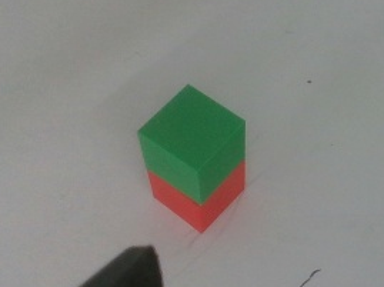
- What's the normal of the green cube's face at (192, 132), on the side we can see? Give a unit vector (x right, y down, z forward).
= (-0.05, -0.42, -0.91)
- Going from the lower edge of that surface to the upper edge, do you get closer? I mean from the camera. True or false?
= false
